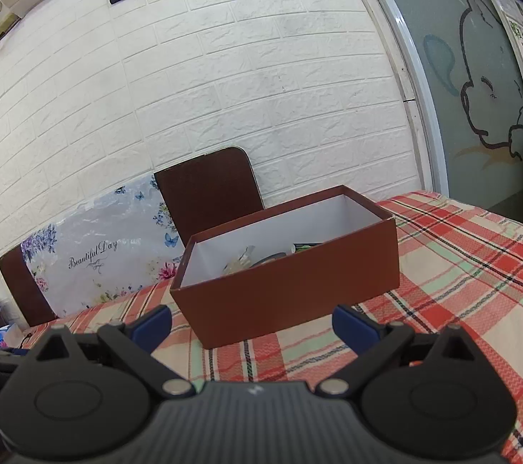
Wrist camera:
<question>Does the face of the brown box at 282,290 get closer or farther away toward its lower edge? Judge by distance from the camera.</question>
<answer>Farther away</answer>
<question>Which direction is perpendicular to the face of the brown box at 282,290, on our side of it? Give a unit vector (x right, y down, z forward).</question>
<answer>(0.09, 0.39, -0.91)</answer>
